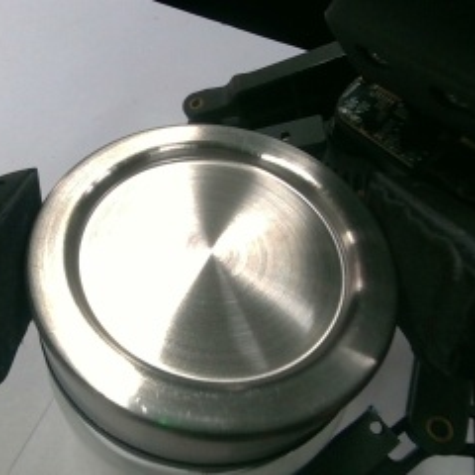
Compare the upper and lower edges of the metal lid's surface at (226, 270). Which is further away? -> upper
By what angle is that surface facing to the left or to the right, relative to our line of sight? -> 8° right
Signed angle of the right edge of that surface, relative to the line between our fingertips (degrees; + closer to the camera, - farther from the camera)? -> -1
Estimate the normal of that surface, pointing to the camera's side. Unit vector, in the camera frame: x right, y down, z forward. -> (0.14, -0.51, -0.85)
